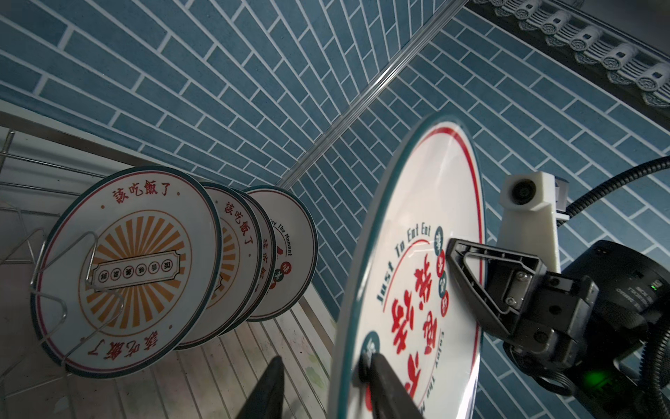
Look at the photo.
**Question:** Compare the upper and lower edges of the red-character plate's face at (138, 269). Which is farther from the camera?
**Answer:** Upper.

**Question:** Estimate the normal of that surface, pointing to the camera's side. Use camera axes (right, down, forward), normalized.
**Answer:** x=-0.06, y=-0.35, z=-0.93

